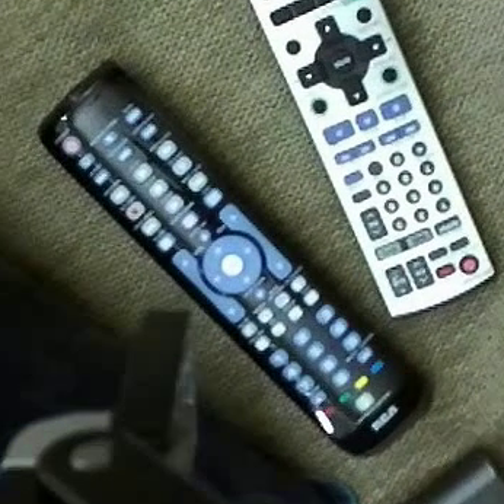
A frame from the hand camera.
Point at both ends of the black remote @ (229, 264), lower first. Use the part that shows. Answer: (391, 436) and (68, 93)
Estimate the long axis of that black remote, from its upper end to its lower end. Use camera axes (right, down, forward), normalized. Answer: (0.68, 0.73, 0.10)
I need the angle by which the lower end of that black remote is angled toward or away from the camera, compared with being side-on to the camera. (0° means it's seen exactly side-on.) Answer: Away from the camera by 6°
